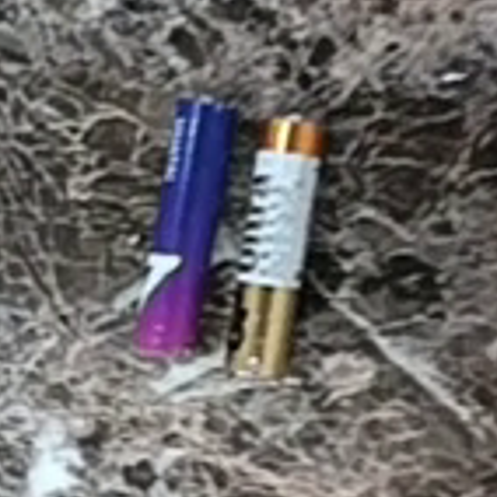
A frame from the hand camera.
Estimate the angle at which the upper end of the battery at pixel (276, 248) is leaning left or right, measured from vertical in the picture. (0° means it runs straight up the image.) right by 7°
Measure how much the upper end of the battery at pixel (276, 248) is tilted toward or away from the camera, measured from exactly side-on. toward by 1°
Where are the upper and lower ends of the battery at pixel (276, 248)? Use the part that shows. (292, 118) and (259, 378)
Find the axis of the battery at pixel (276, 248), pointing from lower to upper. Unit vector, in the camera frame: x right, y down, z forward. [0.12, -0.99, -0.03]
